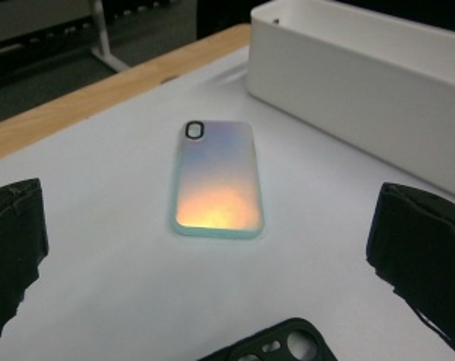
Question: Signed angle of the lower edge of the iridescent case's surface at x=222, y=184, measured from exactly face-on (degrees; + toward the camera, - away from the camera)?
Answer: 42

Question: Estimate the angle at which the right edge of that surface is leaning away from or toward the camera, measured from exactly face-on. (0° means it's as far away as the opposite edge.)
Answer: Away by 4 degrees

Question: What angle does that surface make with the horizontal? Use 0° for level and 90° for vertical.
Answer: 2 degrees

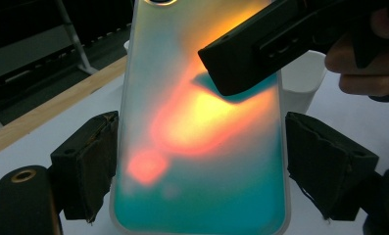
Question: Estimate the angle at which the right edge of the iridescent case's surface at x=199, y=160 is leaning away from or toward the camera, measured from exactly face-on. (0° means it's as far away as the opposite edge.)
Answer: Away by 4 degrees

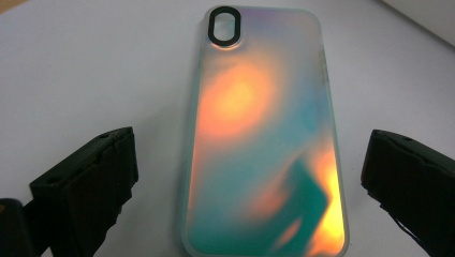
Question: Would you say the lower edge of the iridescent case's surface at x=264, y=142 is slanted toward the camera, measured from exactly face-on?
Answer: Yes

